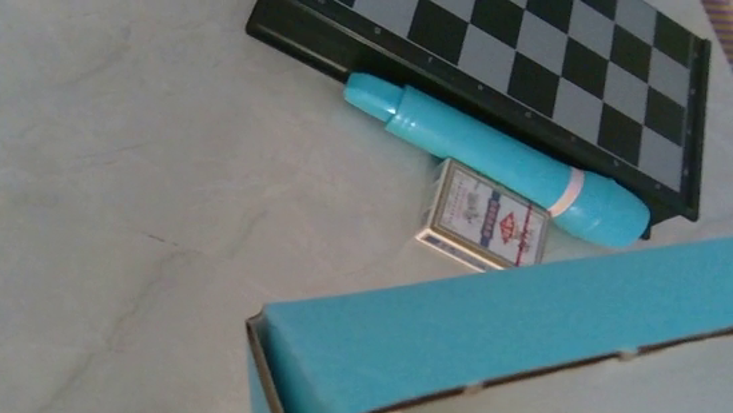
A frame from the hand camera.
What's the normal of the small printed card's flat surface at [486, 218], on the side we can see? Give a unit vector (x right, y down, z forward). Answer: [0.41, -0.40, -0.82]
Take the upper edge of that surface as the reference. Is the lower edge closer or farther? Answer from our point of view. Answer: Closer
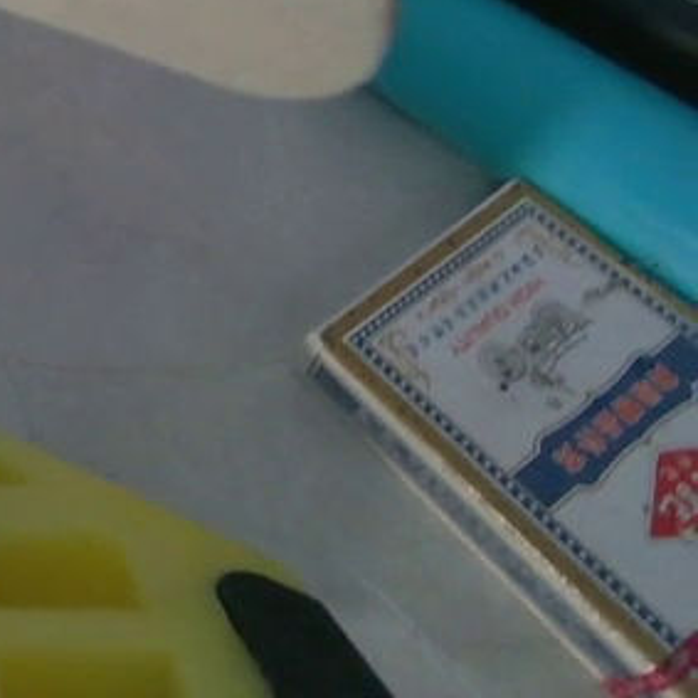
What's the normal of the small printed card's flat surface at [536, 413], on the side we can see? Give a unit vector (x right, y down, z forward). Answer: [0.22, -0.40, -0.89]
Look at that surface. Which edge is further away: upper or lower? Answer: Upper
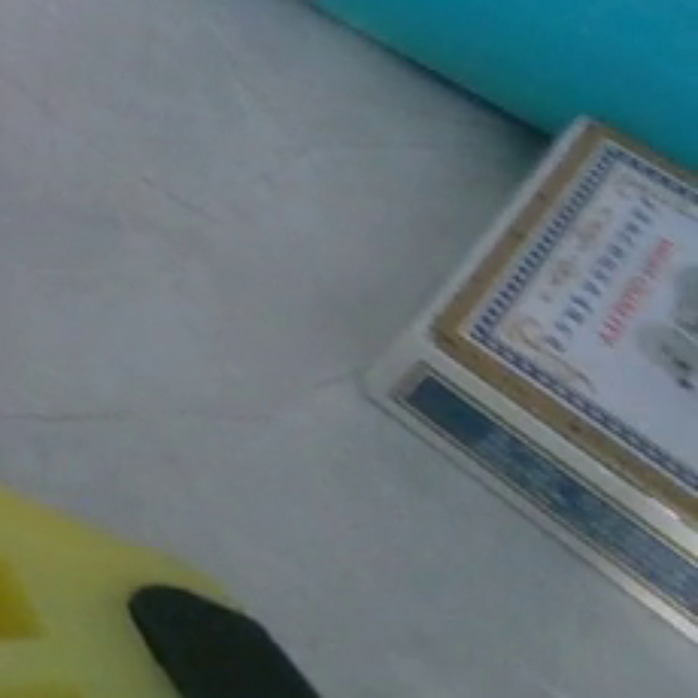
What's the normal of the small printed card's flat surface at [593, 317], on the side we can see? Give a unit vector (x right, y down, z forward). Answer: [0.39, -0.51, -0.77]
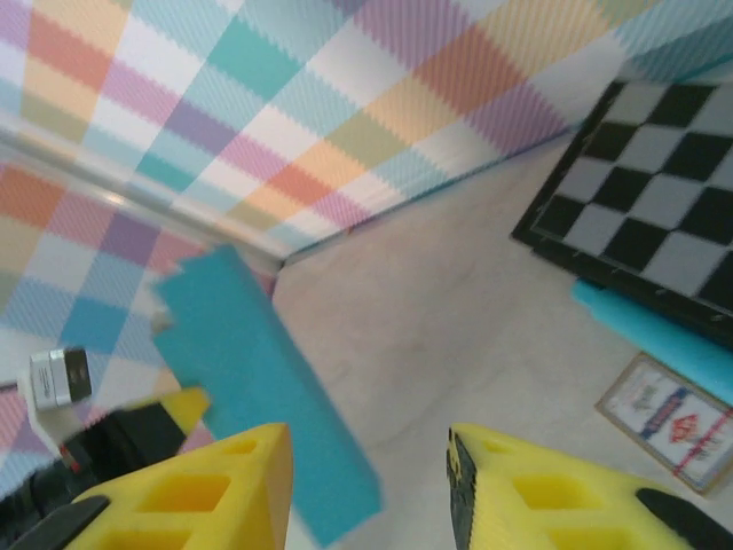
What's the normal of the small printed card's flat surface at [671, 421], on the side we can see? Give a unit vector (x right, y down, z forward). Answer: [-0.76, -0.36, -0.54]
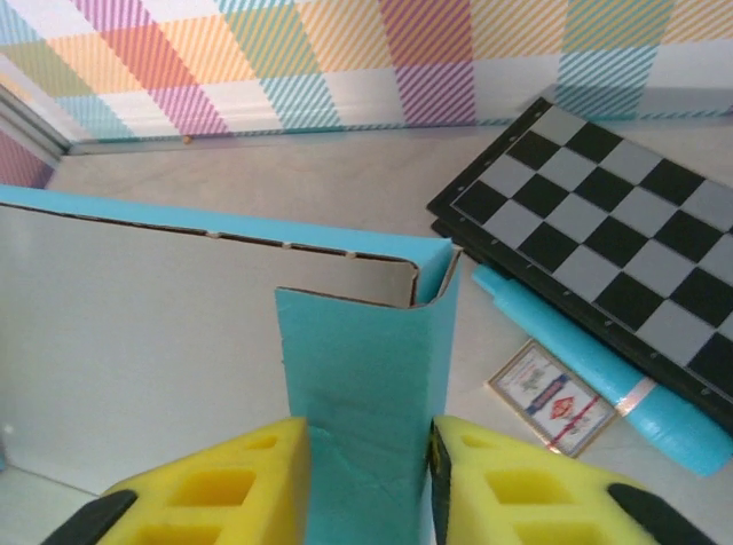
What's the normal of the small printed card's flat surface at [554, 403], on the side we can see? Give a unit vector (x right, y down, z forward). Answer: [-0.25, -0.42, -0.87]
